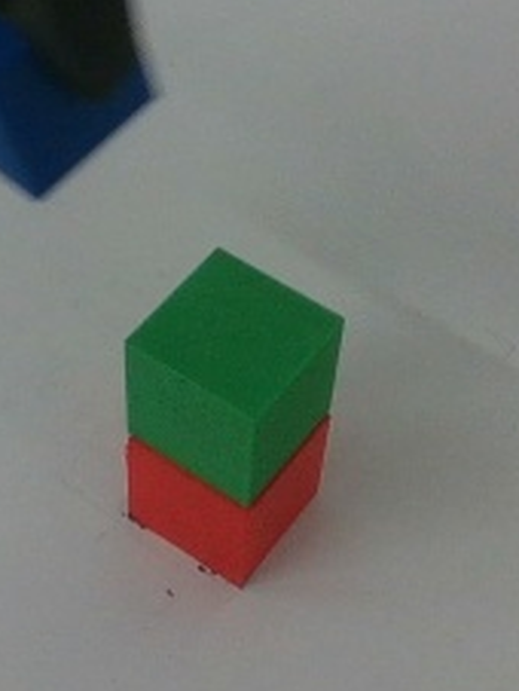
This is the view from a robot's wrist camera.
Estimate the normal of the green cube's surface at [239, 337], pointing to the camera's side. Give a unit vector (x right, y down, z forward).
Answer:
(0.07, -0.58, -0.82)
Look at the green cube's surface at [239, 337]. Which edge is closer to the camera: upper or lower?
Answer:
lower
